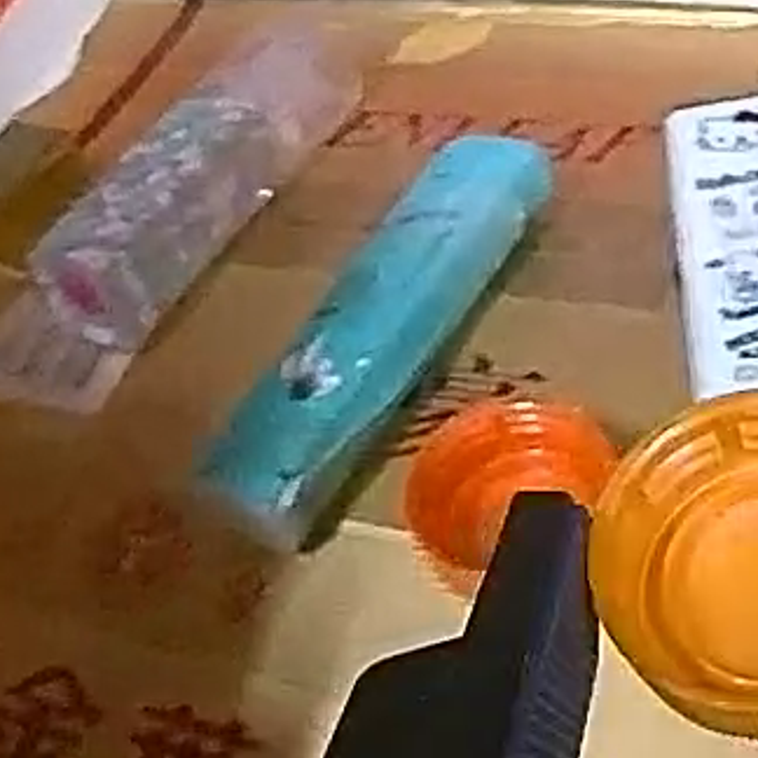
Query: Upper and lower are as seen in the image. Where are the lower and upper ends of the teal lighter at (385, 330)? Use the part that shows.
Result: (244, 526) and (530, 137)
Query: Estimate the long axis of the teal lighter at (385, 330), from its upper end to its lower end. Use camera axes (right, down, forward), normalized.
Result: x=-0.53, y=0.73, z=-0.43
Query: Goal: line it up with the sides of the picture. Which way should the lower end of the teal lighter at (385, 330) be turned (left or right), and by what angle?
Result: turn it 36 degrees right
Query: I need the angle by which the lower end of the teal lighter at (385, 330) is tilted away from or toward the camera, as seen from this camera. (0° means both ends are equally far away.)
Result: 28 degrees toward
